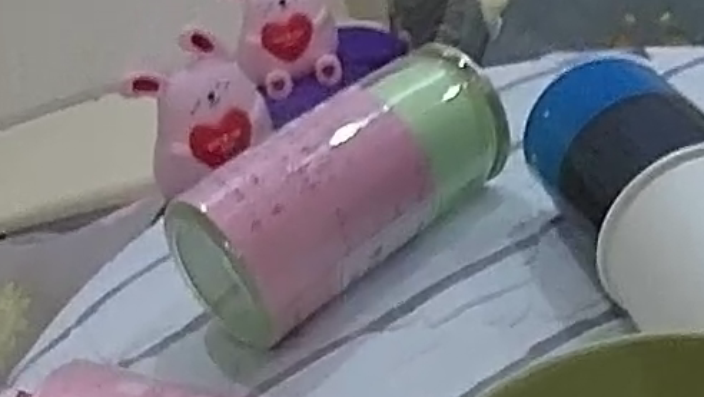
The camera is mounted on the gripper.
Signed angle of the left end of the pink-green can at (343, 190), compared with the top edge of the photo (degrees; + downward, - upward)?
37
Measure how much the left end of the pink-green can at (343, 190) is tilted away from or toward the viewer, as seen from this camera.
28 deg toward the viewer
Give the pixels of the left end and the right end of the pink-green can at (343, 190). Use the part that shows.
(201, 303) and (493, 86)
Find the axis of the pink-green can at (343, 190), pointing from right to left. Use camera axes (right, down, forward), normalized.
(-0.72, 0.53, -0.45)
